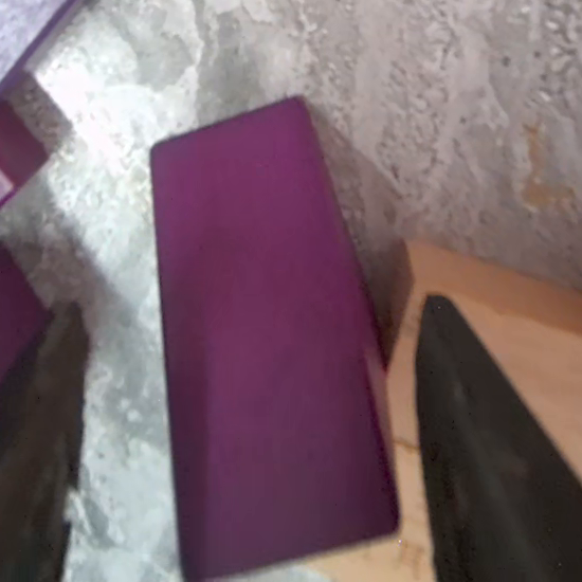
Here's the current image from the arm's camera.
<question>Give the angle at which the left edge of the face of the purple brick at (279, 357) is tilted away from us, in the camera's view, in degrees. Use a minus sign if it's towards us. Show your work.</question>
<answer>Normal (right, down, forward): x=-0.22, y=-0.21, z=-0.95
Result: 14</answer>
